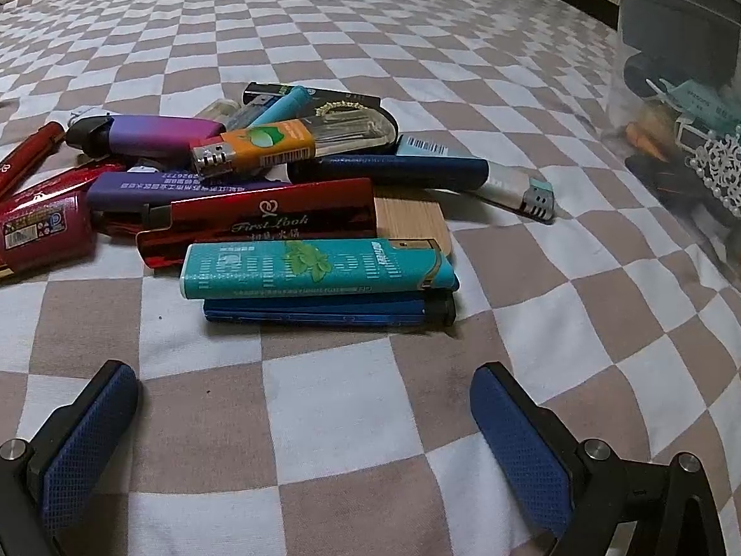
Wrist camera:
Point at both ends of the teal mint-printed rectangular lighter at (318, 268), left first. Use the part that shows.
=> (180, 270) and (457, 264)
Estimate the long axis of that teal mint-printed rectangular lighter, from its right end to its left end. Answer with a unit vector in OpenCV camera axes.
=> x=-0.97, y=0.03, z=-0.23
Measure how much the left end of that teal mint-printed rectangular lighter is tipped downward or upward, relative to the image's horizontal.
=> Downward by 1°.
